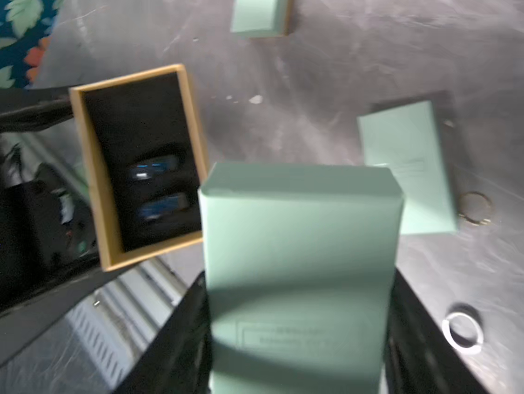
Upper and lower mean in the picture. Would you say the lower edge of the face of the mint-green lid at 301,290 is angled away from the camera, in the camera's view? Yes
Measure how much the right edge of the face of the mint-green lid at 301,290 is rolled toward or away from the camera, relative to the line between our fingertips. Toward by 1°
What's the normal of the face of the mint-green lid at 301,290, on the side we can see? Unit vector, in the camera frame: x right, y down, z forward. (-0.09, 0.47, -0.88)
